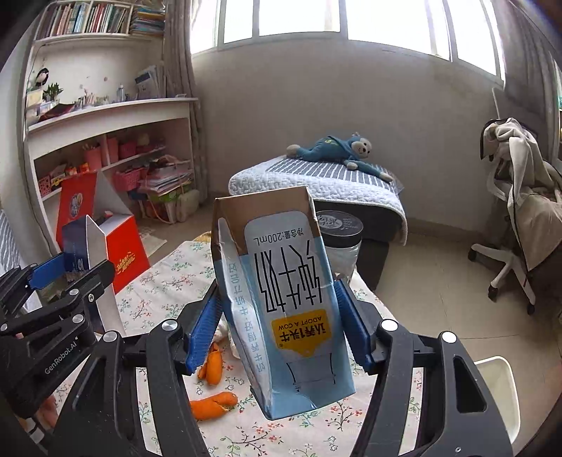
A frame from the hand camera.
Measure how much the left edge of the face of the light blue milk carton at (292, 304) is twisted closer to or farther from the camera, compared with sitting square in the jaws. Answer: closer to the camera by 2°
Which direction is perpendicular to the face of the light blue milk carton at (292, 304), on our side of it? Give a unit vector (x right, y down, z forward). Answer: (0.03, -0.22, -0.97)
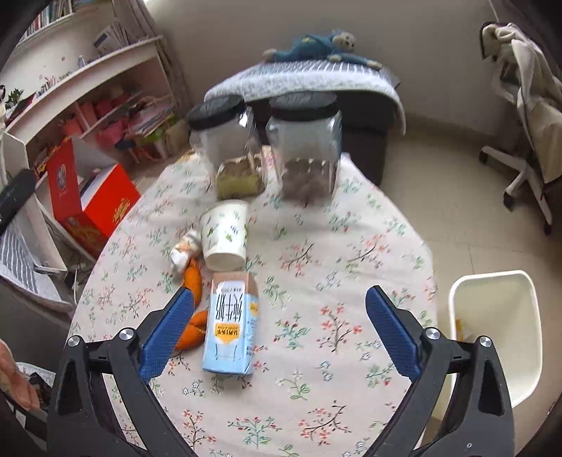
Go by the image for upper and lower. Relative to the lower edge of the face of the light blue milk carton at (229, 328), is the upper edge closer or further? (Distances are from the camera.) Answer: further
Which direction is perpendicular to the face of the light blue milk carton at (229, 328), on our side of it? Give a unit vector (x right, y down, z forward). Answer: (-0.11, -0.59, -0.80)
